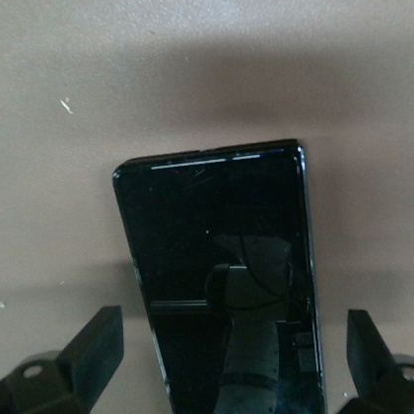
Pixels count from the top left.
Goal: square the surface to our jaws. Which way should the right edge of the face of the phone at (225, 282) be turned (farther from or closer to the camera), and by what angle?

turn it farther from the camera by 2 deg

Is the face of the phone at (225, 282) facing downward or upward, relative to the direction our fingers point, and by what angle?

downward by 11 deg

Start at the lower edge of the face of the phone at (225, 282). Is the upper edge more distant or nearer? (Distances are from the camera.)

nearer

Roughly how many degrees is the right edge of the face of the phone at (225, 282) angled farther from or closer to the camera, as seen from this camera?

closer to the camera by 7 deg

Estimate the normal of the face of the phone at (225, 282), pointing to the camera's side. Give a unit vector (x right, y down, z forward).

(-0.16, 0.36, -0.92)

